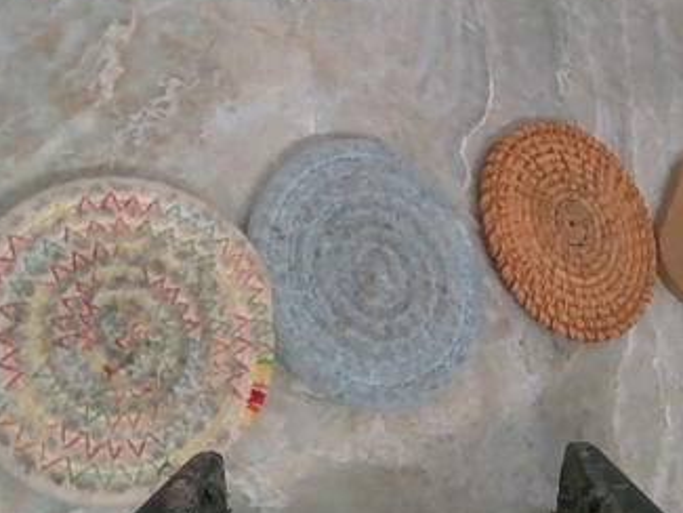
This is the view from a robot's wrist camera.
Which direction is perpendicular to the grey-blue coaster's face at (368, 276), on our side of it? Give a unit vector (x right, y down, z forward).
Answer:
x=0.45, y=-0.27, z=-0.85
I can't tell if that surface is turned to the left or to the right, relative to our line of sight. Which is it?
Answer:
to the right
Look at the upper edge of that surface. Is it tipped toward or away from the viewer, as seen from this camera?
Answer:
away from the viewer
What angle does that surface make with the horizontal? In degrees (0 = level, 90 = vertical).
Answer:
1°
